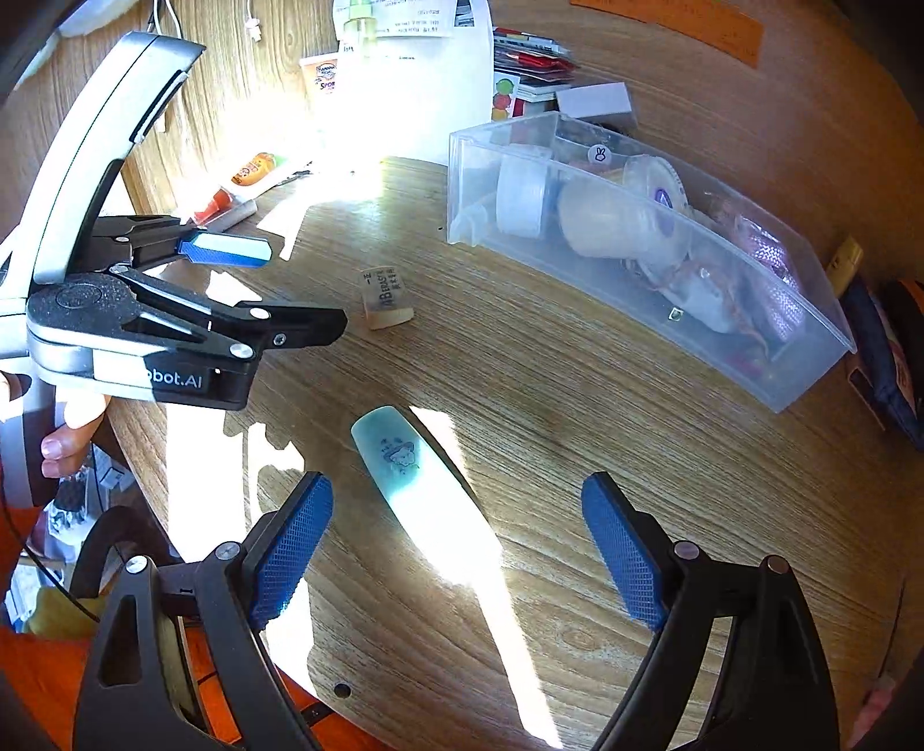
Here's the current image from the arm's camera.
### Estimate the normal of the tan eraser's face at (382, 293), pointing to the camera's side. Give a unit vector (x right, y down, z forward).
(0.05, -0.59, -0.80)

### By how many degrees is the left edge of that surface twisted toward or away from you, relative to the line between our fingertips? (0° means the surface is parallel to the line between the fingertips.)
Toward me by 2 degrees

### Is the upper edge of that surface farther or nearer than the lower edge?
Farther

